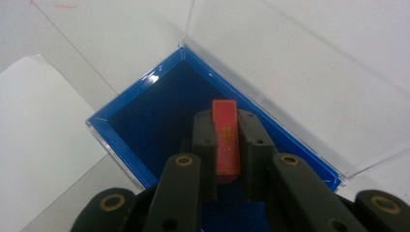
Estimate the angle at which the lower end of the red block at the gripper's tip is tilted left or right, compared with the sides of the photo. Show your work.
Ends: lower (229, 184); upper (225, 99)
Result: 3° right

